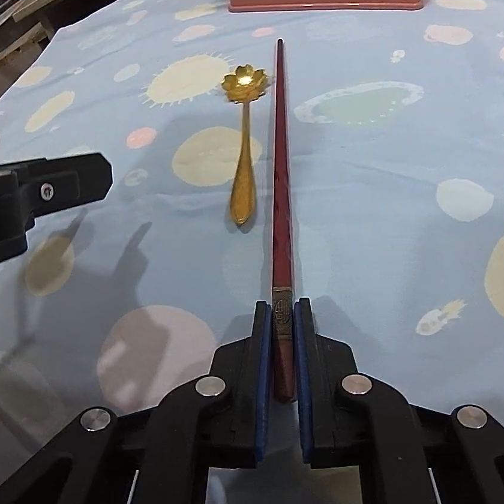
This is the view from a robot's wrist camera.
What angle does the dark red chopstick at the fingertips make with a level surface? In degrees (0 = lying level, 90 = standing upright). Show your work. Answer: Ends: upper <279, 39>; lower <284, 402>
Axis, lower to upper (right, down, forward): [0.04, -0.83, 0.56]
Up: [-0.24, -0.52, -0.82]
Result: 2 degrees
